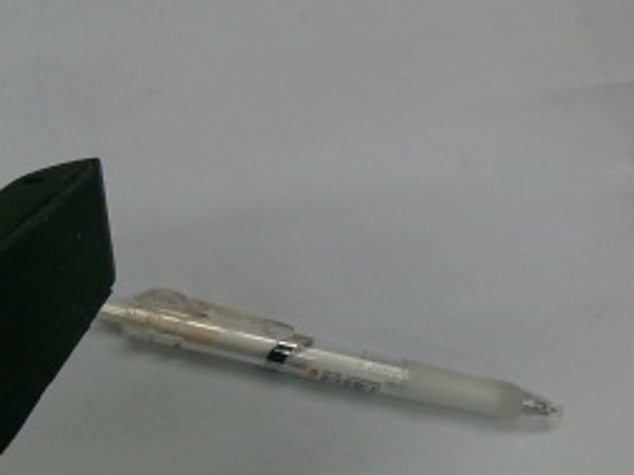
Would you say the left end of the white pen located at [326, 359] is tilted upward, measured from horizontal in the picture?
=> yes
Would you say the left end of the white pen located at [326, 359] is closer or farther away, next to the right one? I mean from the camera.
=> closer
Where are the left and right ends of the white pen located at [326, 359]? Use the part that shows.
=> [104, 302] and [559, 418]
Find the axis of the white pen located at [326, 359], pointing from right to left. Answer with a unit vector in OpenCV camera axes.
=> x=-0.96, y=-0.26, z=-0.08
